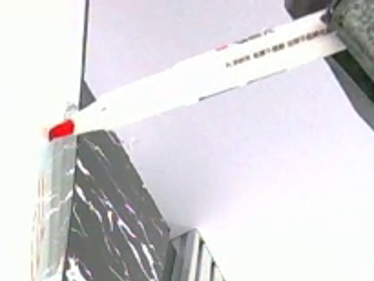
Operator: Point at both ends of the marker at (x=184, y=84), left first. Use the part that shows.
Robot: (x=48, y=131) and (x=342, y=29)
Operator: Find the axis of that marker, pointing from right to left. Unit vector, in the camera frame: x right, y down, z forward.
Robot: x=-0.90, y=0.26, z=-0.35
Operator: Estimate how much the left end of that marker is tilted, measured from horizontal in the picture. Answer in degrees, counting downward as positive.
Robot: 19
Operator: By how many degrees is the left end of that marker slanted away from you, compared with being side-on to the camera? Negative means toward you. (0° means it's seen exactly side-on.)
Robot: -22
